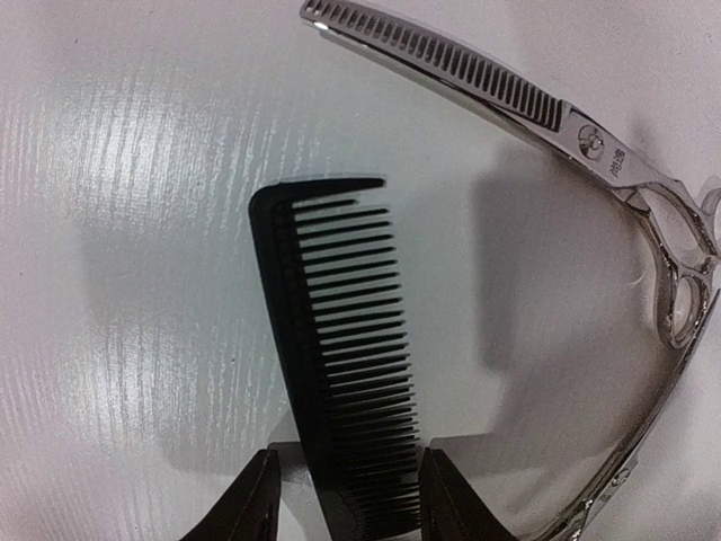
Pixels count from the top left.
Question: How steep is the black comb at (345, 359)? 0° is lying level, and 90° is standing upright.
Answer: 1 deg.

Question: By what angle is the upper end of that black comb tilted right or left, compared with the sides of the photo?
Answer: Left by 9 deg.

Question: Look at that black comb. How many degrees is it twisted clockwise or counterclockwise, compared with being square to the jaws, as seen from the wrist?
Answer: Counterclockwise by 7 deg.

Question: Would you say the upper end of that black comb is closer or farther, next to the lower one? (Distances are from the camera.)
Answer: Closer.

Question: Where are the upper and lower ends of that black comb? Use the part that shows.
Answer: (318, 177) and (374, 540)

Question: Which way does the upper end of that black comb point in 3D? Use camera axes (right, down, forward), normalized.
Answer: [-0.13, -0.97, -0.21]

